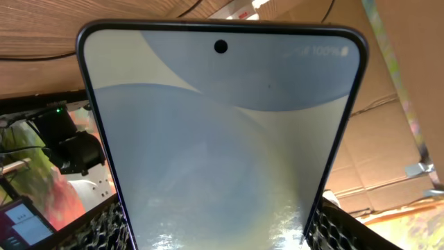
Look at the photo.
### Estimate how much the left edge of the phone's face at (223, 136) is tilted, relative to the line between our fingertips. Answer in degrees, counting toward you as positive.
0

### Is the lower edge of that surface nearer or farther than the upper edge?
farther

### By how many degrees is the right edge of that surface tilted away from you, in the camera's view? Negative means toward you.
-1

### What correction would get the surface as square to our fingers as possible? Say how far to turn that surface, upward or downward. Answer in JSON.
{"turn": "up", "degrees": 1}

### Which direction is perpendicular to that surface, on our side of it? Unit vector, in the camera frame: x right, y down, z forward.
x=-0.01, y=0.46, z=-0.89

